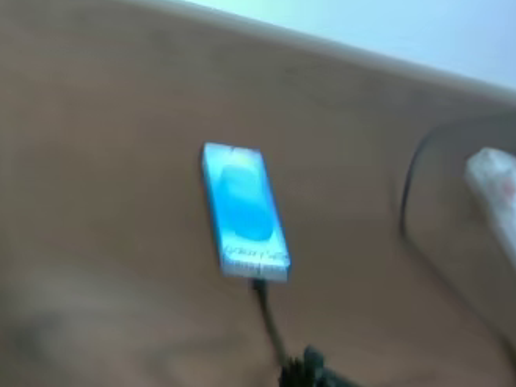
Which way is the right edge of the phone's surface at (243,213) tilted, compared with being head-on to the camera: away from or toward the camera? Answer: Away from the camera
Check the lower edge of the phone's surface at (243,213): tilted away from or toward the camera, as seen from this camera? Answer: Toward the camera
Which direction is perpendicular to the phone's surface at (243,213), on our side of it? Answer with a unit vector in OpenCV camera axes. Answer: x=0.47, y=-0.60, z=-0.65
